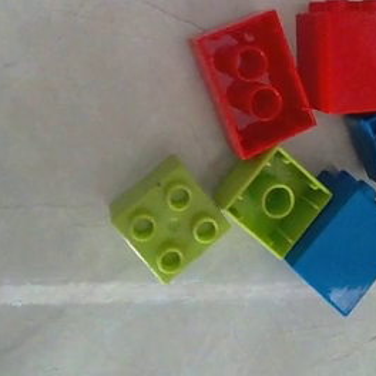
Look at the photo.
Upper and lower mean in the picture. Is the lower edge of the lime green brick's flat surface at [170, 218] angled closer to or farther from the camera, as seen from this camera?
Farther.
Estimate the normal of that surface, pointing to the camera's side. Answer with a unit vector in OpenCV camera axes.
(0.20, 0.21, -0.96)
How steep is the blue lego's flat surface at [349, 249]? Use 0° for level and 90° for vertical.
0°.
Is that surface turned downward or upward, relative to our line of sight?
Down.
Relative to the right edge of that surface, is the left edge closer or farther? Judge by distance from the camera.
Closer.
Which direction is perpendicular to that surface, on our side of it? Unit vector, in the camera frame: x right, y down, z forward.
(0.19, 0.26, -0.95)
